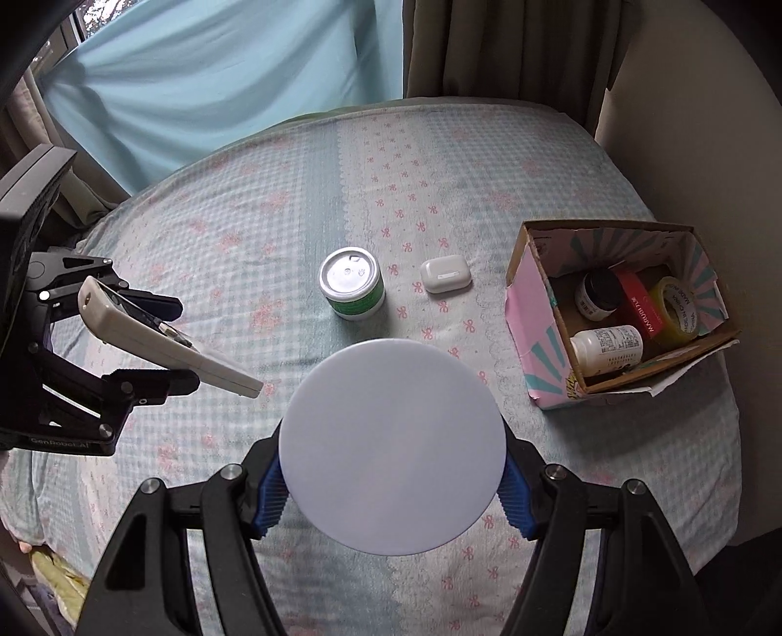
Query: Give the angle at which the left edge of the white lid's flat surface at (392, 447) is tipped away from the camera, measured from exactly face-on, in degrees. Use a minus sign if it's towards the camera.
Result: 0
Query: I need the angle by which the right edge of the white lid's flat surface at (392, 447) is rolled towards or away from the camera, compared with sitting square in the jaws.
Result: 0°
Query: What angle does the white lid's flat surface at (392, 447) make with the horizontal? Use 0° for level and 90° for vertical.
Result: 6°
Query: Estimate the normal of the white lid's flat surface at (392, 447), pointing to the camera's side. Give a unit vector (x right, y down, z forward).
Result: (-0.01, -0.37, -0.93)
